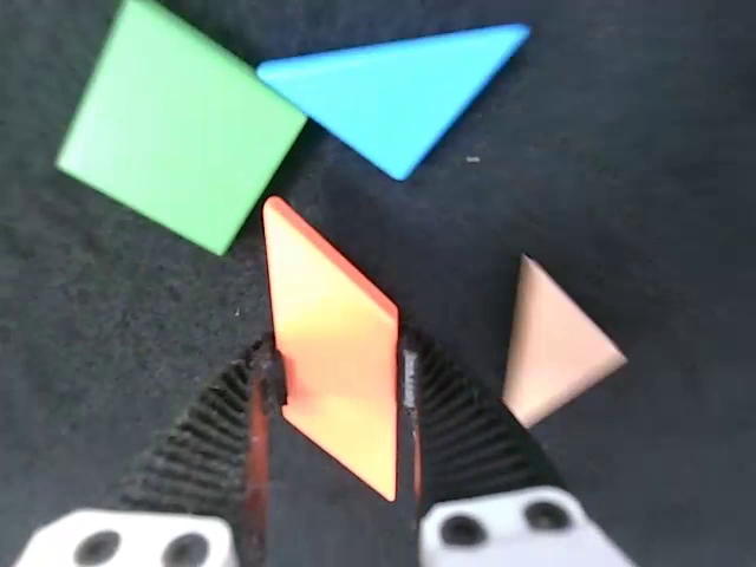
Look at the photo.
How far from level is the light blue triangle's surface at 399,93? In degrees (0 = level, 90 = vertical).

3°.

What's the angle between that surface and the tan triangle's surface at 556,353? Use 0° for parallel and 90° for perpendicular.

3°.

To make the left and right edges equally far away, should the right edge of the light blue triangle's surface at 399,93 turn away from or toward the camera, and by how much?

Turn it toward the camera by 3°.

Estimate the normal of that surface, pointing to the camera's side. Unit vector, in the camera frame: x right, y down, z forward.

(0.02, 0.44, -0.90)

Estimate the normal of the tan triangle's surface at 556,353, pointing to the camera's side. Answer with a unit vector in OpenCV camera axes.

(0.00, 0.40, -0.92)

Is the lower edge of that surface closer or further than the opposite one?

Further.

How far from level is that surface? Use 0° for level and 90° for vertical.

2°.

